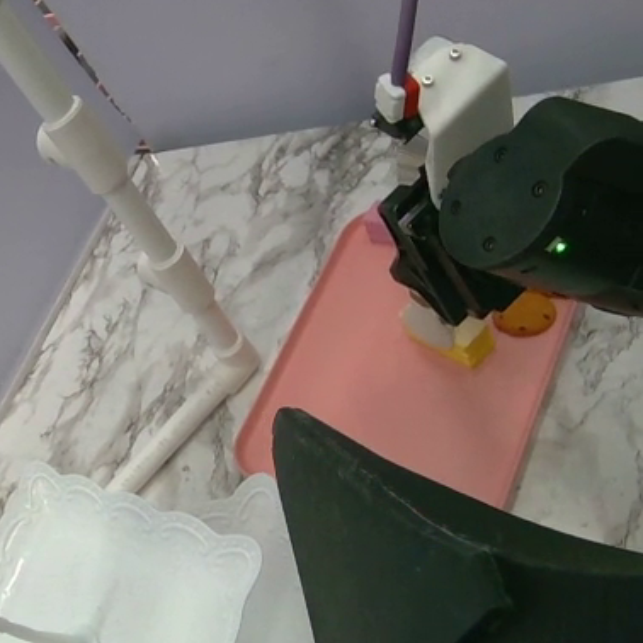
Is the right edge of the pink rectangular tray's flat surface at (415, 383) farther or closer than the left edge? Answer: closer
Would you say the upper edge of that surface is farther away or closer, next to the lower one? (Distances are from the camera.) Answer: farther away
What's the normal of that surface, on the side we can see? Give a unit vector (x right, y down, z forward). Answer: x=-0.32, y=-0.57, z=-0.76
